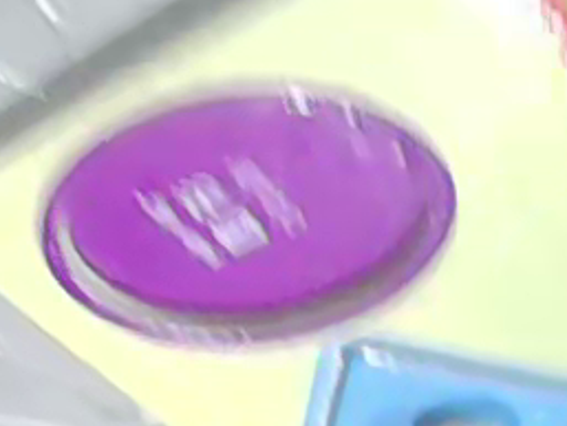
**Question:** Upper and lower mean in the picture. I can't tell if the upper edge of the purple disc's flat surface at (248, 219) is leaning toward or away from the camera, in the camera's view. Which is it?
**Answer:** toward

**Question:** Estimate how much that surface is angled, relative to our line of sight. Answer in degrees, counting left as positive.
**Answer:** 4

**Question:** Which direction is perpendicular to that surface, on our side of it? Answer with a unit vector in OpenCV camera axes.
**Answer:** [-0.03, 0.74, -0.67]

